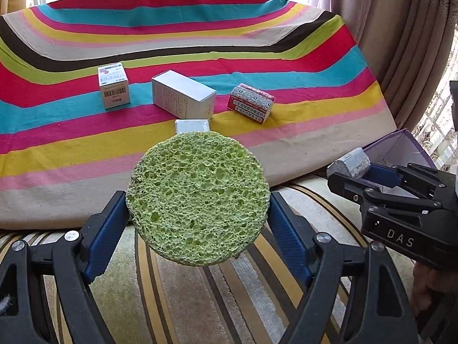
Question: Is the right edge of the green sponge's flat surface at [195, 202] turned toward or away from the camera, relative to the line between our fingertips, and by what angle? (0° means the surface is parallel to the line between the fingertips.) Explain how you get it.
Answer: Normal (right, down, forward): (0.10, -0.42, -0.90)
Line between the fingertips: (0.99, -0.01, 0.17)
Result: 3 degrees toward the camera

